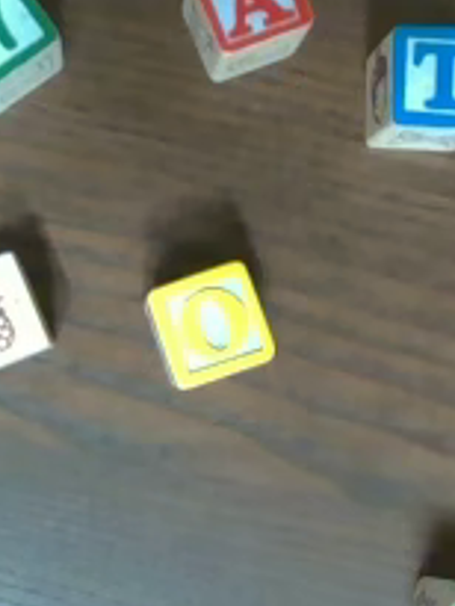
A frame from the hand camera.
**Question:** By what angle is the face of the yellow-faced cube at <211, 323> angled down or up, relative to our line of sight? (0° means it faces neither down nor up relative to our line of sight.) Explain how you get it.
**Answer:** Normal (right, down, forward): [0.12, -0.03, -0.99]
Result: Up by 1°

